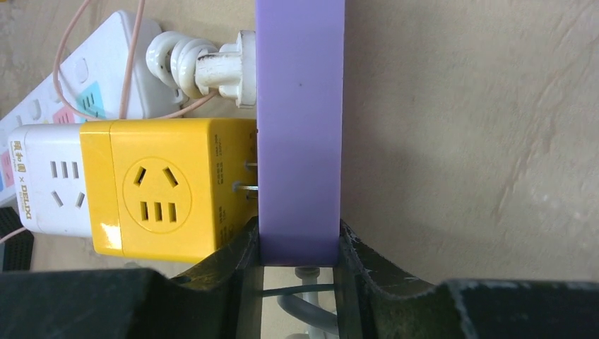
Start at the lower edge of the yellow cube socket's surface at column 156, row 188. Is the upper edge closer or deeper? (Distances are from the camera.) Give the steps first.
Normal (right, down, forward): x=-0.22, y=0.15, z=-0.96
Result: Closer.

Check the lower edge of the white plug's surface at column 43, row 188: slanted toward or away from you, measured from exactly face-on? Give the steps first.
Normal (right, down, forward): x=-0.23, y=0.19, z=-0.95
Result: Away from me.

